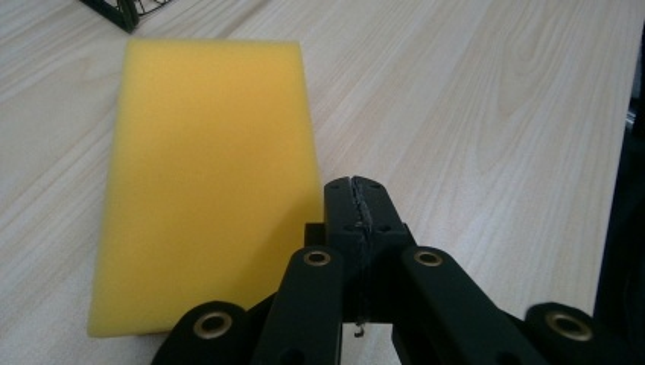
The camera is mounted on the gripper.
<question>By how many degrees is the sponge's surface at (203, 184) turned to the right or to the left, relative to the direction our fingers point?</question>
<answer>right by 11°</answer>
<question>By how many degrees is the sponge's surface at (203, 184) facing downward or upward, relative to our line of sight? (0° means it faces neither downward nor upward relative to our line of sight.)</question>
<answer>up by 21°</answer>
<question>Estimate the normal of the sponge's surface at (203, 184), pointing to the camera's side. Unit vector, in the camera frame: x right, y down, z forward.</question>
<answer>[0.15, -0.36, -0.92]</answer>
